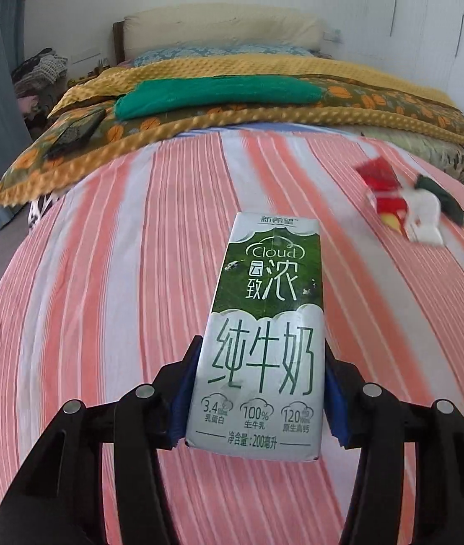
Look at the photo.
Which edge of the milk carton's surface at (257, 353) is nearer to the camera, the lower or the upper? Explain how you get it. Normal (right, down, forward): (-0.08, -0.58, -0.81)
Result: lower
